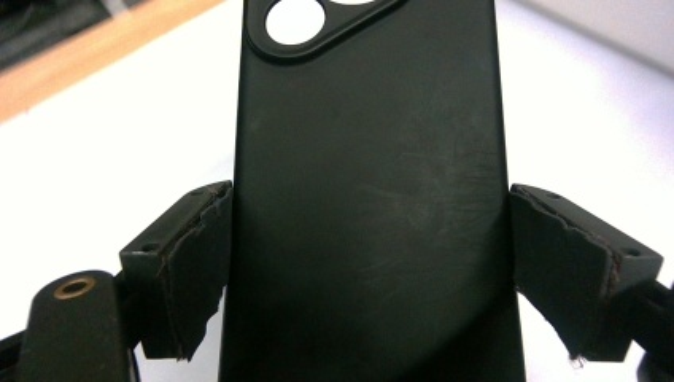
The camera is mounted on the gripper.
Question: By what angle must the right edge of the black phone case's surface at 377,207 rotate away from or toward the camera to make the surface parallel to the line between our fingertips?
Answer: Turn it away from the camera by 2 deg.

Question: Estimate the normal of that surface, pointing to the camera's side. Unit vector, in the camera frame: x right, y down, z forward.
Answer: (-0.03, -0.17, -0.98)

